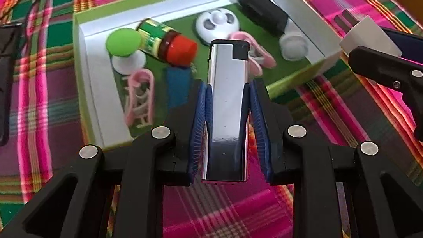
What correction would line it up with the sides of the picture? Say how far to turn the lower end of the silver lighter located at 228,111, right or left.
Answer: turn it 3° right
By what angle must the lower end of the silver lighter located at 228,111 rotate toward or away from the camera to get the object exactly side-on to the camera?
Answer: turn it 12° away from the camera
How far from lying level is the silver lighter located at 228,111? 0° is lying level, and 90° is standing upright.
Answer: 14°
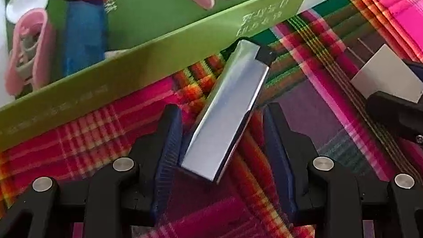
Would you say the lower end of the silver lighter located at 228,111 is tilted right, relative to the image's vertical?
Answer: no
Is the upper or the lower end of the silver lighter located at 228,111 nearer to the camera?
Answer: the lower end
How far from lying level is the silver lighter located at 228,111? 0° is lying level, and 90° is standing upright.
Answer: 3°
